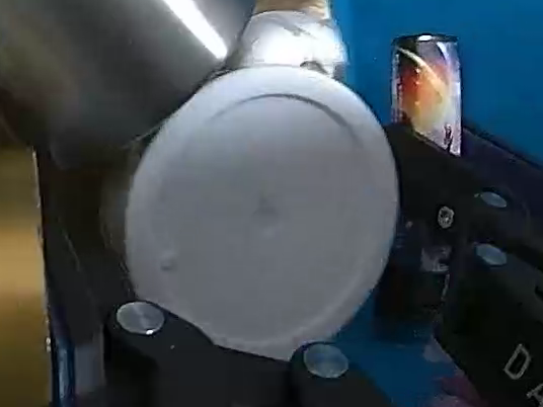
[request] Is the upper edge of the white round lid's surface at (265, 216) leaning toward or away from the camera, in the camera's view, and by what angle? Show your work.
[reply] Normal (right, down, forward): (0.45, 0.15, -0.88)
Result: 11 deg toward
